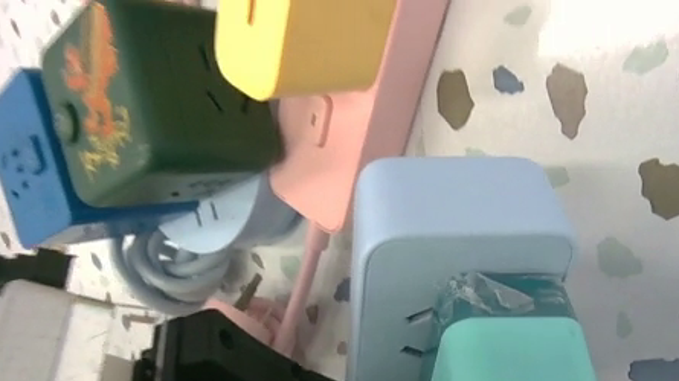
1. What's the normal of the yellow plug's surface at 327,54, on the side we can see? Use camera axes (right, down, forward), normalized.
x=0.67, y=0.49, z=-0.56
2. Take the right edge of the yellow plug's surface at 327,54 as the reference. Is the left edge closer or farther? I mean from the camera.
closer
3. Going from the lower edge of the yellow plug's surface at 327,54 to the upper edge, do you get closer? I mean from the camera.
yes
